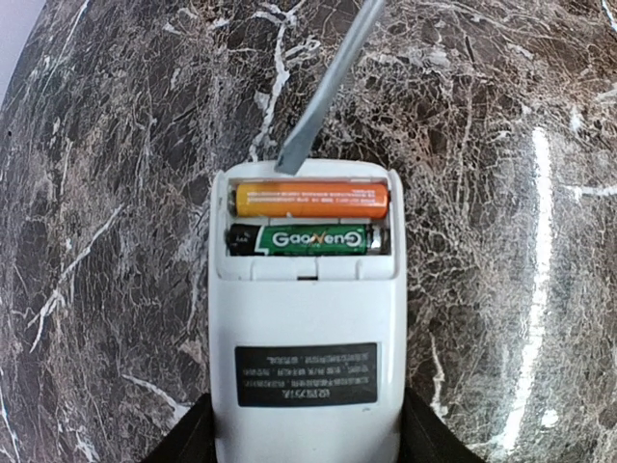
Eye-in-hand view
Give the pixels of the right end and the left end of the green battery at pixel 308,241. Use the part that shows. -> 389,241 and 226,240
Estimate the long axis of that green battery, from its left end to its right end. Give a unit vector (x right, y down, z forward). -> x=1.00, y=0.00, z=-0.02
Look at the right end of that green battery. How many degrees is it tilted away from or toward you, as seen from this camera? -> 1 degree toward
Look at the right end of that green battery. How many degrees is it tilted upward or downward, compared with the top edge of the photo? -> 0 degrees
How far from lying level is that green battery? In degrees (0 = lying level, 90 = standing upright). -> 12 degrees
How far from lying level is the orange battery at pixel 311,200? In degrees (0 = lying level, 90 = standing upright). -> 12 degrees
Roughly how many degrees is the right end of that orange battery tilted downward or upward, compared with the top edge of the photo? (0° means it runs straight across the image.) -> 1 degree down
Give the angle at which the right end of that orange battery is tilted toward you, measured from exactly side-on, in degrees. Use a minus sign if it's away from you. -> 1
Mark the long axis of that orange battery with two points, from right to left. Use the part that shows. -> 388,201 and 234,199
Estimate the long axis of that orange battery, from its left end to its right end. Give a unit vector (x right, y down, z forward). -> x=1.00, y=0.02, z=-0.03
